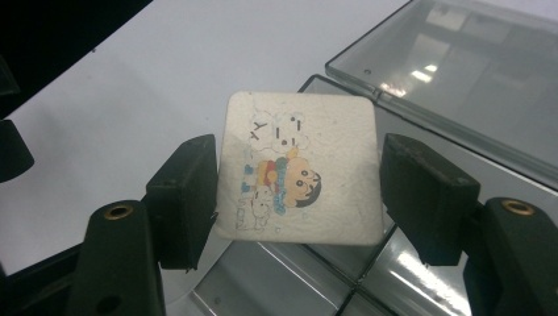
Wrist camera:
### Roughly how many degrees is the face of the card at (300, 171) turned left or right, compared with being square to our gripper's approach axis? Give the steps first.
Normal (right, down, forward): (0.02, -0.31, -0.95)
Fingers: (-0.01, -0.31, 0.95)
Result: Right by 1 degree.

